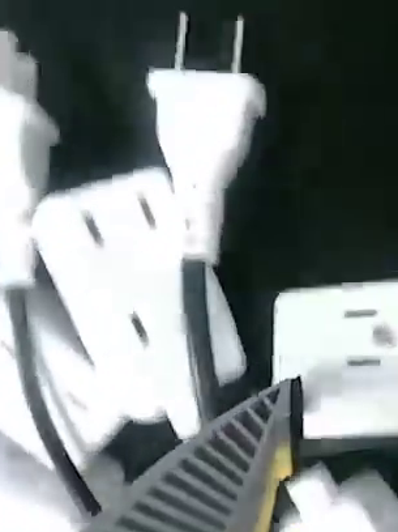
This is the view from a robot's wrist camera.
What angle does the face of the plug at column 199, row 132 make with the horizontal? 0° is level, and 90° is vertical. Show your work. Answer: Normal (right, down, forward): (-0.19, 0.09, -0.98)
Up: (-0.29, 0.17, -0.94)
Result: 8 degrees
